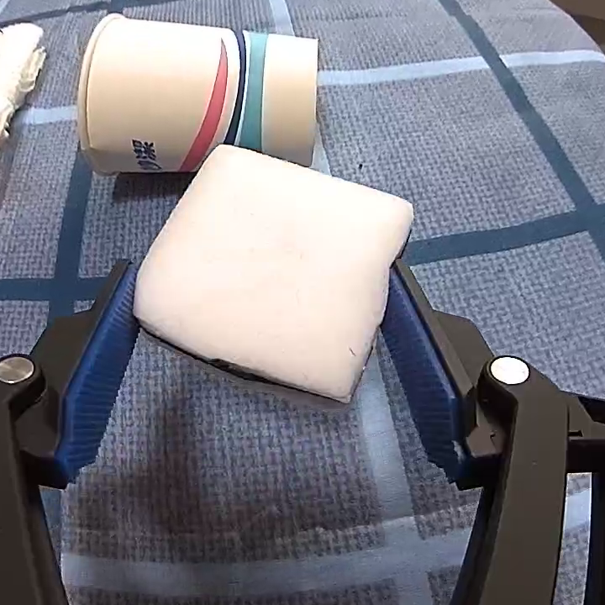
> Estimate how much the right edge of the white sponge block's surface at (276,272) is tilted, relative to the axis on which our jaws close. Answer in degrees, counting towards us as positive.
5
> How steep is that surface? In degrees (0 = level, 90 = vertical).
5°
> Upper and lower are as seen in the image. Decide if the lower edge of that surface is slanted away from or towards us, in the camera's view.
towards us
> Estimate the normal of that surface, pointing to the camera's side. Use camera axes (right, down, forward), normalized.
x=0.00, y=-0.39, z=-0.92
